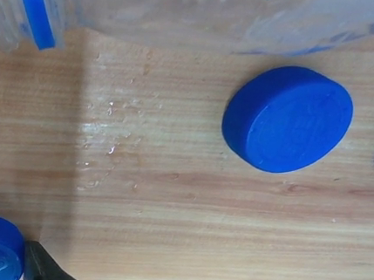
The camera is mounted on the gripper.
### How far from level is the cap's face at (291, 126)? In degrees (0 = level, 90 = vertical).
4°.

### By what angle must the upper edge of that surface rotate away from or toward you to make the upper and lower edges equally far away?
Turn it away from me by 26°.

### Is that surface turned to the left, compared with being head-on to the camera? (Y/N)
N

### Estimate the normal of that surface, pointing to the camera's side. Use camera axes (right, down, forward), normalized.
(0.31, 0.40, -0.86)

